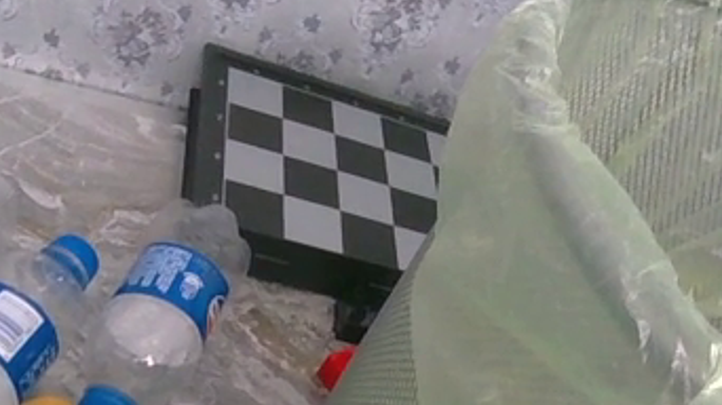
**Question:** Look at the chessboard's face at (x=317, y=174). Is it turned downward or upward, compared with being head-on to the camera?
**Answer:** up

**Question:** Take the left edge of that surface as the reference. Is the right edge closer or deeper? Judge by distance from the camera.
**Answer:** deeper

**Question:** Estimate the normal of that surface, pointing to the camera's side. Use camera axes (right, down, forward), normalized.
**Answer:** [0.42, -0.69, -0.59]

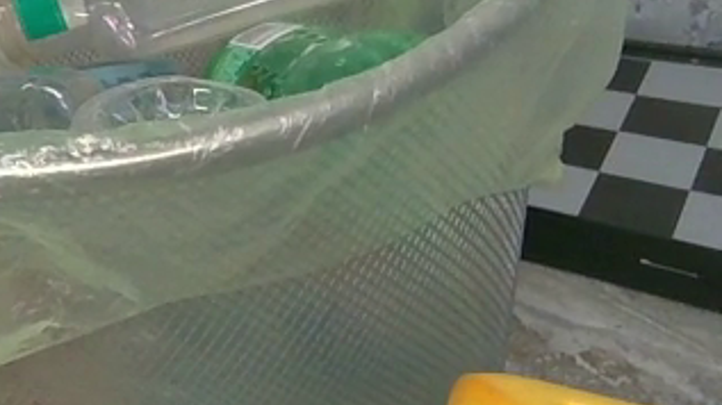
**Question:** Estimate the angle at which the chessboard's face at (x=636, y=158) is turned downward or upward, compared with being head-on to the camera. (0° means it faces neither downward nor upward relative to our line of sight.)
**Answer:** up by 53 degrees

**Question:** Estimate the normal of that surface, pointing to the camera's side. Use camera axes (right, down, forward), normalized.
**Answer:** [-0.03, -0.76, -0.65]

